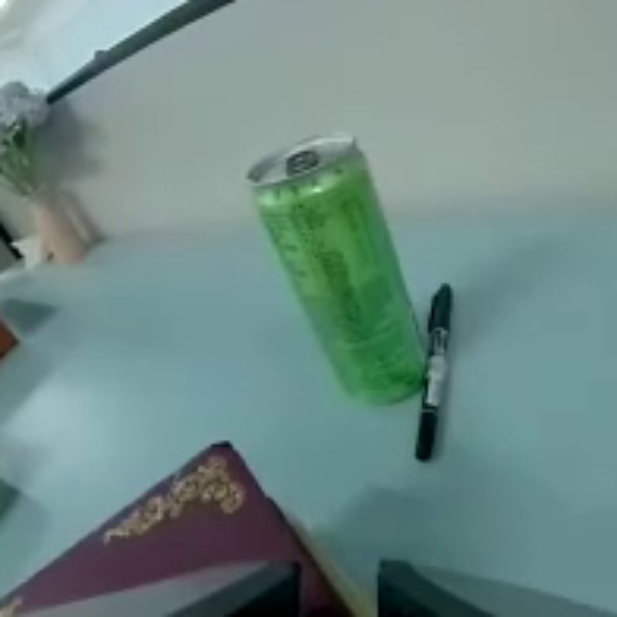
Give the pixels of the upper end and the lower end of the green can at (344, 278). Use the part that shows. (295, 145) and (391, 408)
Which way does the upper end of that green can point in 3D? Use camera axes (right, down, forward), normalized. [-0.34, -0.79, -0.51]
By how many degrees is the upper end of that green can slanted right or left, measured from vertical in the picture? Left by 20 degrees
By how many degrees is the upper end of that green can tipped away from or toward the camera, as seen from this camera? Toward the camera by 32 degrees
